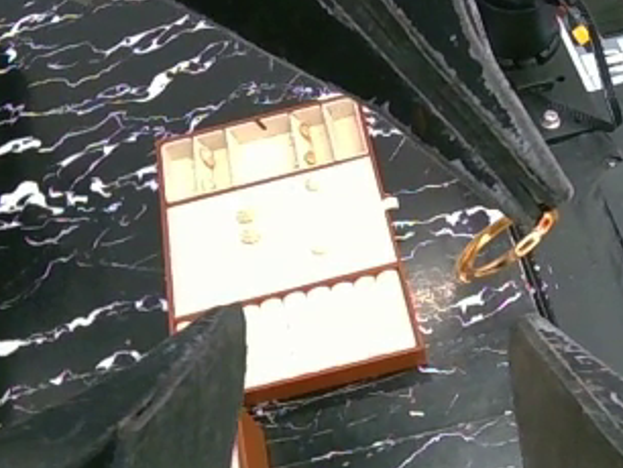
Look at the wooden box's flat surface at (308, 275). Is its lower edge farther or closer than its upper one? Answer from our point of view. closer
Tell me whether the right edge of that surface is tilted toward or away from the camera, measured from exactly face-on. toward the camera
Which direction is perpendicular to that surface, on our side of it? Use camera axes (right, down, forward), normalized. (-0.20, -0.49, -0.85)
